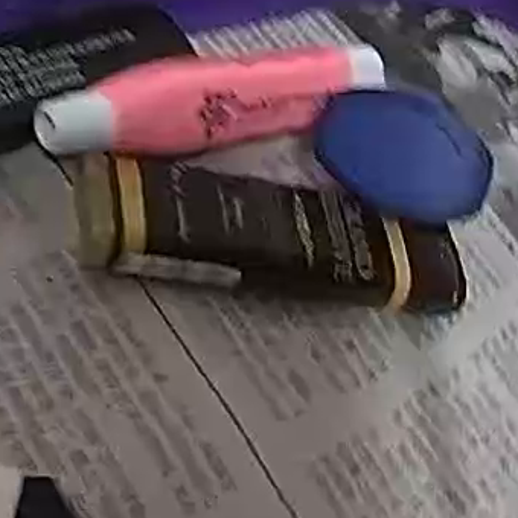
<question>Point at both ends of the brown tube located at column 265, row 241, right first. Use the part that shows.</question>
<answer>column 469, row 281 and column 58, row 203</answer>
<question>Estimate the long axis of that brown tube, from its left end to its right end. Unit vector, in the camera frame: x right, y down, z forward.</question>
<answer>x=0.89, y=0.15, z=0.42</answer>
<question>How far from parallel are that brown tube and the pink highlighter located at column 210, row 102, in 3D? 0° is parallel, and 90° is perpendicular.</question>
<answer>26°</answer>
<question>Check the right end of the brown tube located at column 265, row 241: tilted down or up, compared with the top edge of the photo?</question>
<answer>down</answer>
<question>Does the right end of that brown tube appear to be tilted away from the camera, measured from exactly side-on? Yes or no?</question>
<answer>yes</answer>
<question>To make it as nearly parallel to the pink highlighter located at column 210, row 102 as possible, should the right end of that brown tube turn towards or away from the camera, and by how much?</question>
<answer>turn it away from the camera by 16°</answer>
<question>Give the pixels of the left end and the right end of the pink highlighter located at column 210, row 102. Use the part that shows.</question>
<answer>column 35, row 134 and column 384, row 72</answer>
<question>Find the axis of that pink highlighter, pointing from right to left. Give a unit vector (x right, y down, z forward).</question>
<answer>x=-0.73, y=0.21, z=-0.65</answer>
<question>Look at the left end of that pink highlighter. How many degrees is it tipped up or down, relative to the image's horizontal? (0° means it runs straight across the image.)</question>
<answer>down by 10°</answer>
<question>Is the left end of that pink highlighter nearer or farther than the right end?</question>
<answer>nearer</answer>
